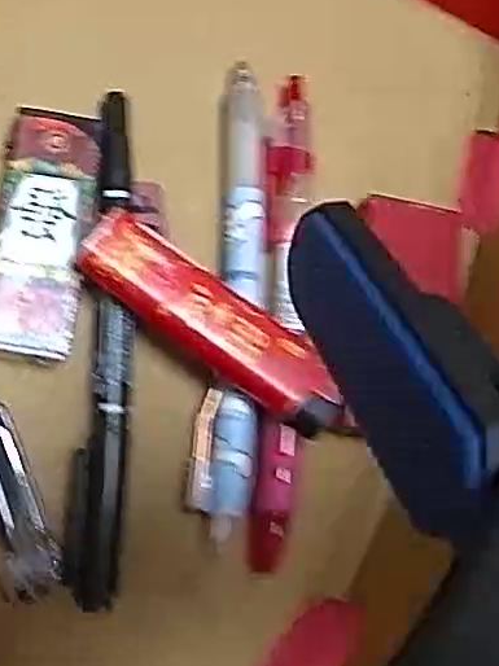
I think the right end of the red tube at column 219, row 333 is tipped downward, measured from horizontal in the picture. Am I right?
yep

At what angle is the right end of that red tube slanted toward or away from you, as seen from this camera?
6° away from me

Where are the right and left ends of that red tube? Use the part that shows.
column 350, row 430 and column 89, row 233

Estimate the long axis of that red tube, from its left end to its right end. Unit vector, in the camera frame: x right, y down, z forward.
(0.79, 0.61, 0.12)

